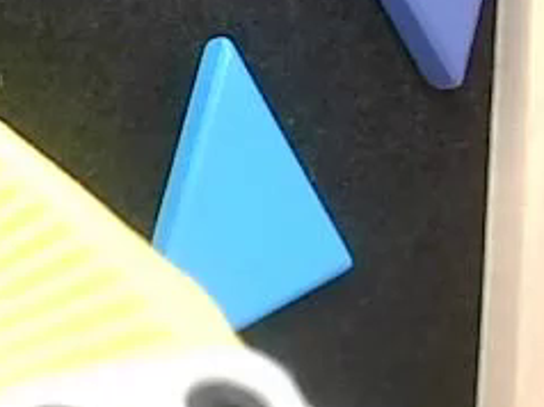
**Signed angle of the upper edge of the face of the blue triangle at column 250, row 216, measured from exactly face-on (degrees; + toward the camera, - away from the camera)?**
4

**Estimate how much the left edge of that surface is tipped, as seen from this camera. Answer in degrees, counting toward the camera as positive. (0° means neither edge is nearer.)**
18

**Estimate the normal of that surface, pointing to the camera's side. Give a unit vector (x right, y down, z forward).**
[0.33, 0.05, -0.94]

